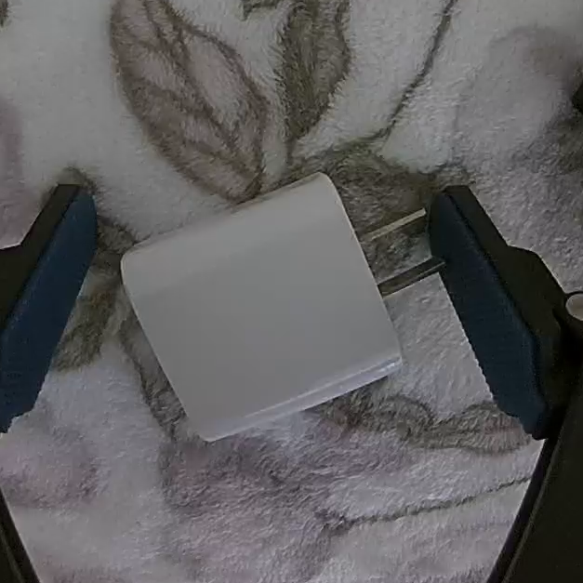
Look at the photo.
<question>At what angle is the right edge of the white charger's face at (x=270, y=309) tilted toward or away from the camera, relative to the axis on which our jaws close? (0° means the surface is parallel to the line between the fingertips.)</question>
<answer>4 deg away from the camera</answer>
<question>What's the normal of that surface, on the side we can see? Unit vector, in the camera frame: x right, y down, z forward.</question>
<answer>x=0.14, y=0.08, z=-0.99</answer>
